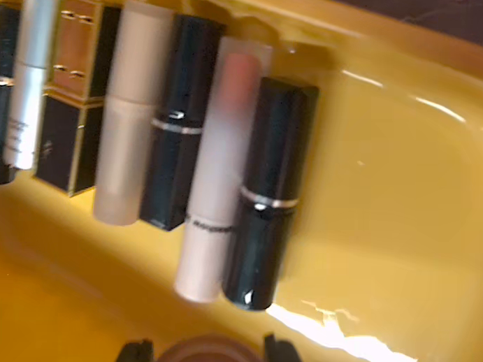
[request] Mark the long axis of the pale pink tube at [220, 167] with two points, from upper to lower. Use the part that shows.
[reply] [245, 39] and [194, 301]
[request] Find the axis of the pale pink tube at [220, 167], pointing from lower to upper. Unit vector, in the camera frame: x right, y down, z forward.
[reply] x=0.21, y=-0.94, z=-0.26
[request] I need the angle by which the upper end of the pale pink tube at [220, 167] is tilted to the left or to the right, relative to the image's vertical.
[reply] To the right by 11°.
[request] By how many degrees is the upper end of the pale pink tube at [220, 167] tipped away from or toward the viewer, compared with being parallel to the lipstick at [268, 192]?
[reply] Away from the viewer by 3°.
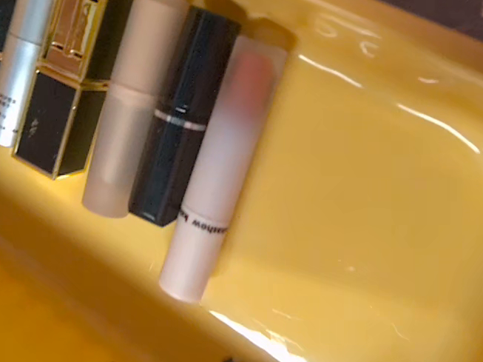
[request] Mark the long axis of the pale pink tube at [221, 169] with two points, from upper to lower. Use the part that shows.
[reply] [263, 43] and [177, 299]
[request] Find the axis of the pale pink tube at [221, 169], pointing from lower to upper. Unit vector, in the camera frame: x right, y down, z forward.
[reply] x=0.34, y=-0.92, z=-0.18
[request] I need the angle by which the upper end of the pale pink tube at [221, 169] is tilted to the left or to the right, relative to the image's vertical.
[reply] To the right by 19°.
